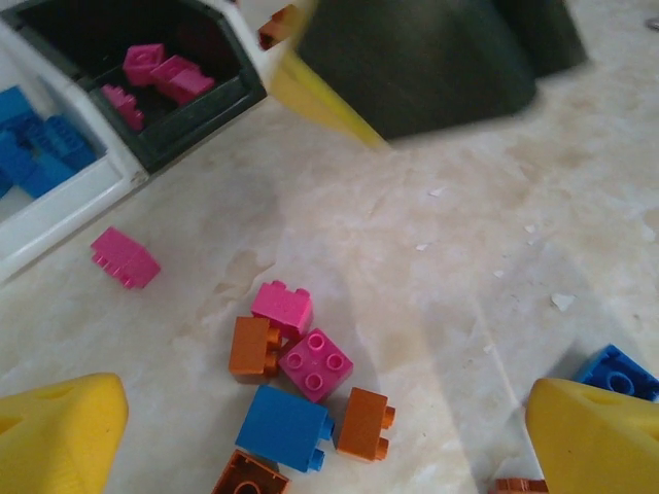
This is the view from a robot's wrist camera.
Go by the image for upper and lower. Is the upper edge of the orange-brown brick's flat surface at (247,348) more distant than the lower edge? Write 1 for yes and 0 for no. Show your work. Normal (right, down, forward): [0.00, -0.50, -0.86]
Result: 1
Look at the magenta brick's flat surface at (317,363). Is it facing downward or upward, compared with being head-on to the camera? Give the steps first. Normal (right, down, forward): [-0.04, -0.52, -0.86]
Result: up
